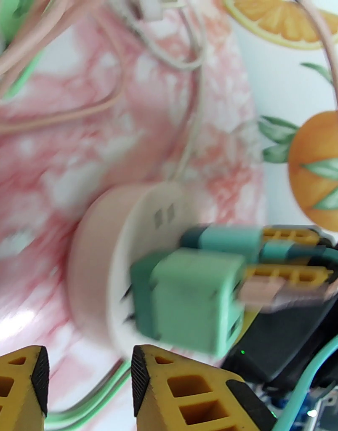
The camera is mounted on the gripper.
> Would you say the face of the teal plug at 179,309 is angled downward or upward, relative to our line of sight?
downward
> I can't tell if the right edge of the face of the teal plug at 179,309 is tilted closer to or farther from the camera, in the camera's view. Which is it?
closer to the camera
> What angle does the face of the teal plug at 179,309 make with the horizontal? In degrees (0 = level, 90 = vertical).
88°
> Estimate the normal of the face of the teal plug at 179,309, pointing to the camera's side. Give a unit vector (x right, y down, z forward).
(-0.51, 0.25, -0.82)
